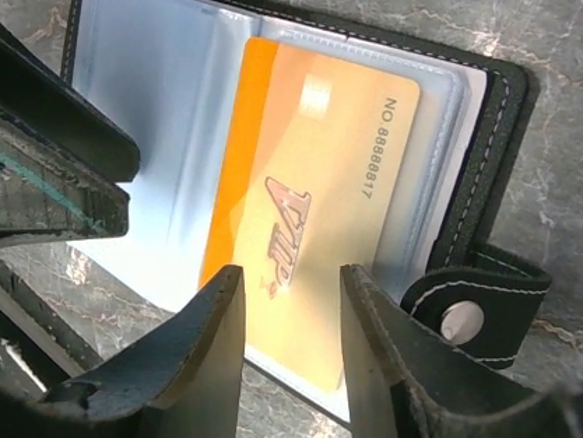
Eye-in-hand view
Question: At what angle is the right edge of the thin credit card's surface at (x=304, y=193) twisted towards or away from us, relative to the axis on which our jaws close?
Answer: 34° towards

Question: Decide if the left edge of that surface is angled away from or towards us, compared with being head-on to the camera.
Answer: away

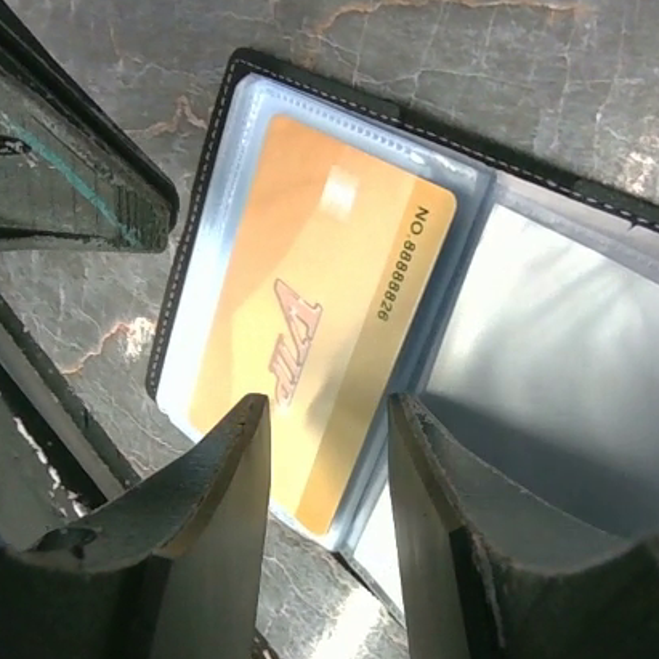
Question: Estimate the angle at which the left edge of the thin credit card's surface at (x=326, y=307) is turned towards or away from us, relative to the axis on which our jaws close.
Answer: 40° away

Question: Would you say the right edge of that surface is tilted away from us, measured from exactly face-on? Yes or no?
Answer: no

